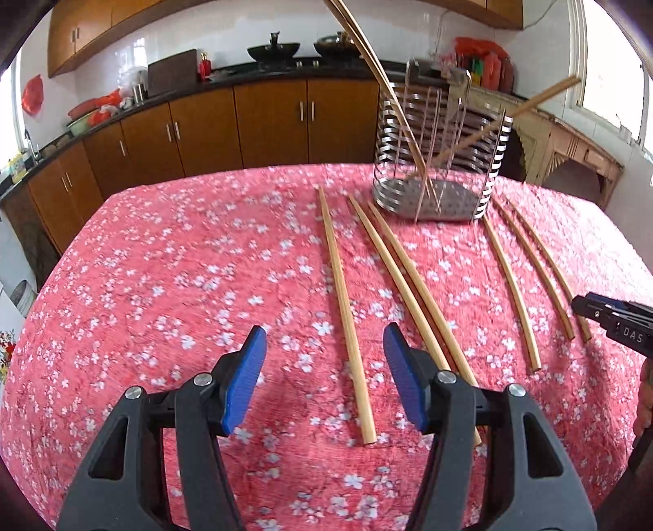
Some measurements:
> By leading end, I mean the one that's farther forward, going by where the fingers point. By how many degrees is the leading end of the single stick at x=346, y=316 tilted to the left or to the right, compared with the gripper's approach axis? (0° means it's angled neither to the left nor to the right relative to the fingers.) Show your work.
Ends: upper x=320, y=187; lower x=370, y=444
Axis, lower to upper (right, down, forward): x=-0.11, y=-0.70, z=0.71
Fingers: x=-0.01, y=-0.26, z=0.96
Result: 7 degrees left.
